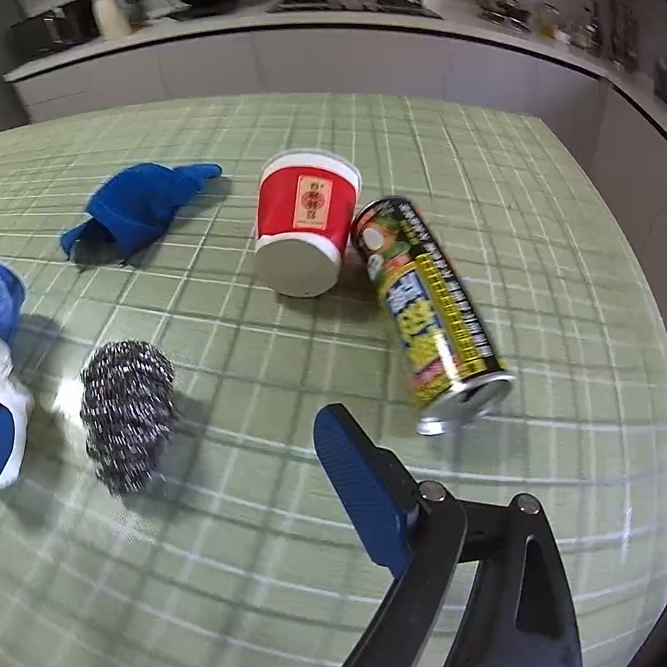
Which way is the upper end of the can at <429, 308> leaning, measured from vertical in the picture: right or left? left
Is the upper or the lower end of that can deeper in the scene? upper
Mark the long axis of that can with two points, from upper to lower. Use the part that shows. <374, 201> and <469, 422>
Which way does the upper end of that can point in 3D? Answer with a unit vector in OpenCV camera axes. (-0.22, -0.81, 0.54)
